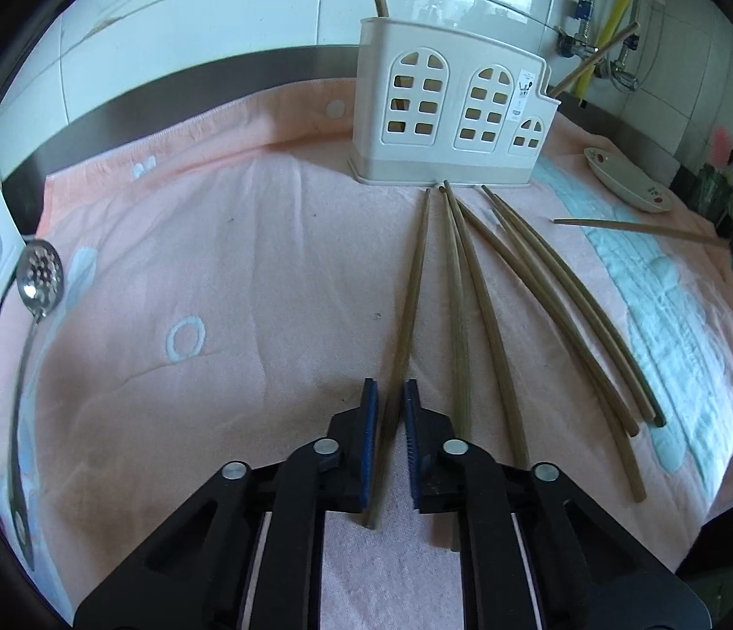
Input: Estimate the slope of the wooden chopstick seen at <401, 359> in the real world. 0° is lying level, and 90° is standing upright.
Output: 1 degree
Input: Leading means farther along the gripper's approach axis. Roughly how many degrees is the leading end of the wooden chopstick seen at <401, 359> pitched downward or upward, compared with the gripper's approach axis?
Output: Up by 38 degrees
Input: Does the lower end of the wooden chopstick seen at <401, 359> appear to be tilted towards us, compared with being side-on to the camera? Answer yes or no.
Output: Yes
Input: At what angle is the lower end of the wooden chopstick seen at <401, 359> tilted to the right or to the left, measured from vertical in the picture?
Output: Left by 10 degrees
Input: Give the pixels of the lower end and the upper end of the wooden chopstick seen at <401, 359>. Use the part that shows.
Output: <369, 528> and <429, 188>
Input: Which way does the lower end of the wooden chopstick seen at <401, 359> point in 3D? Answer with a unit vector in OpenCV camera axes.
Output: (-0.22, 0.79, -0.58)
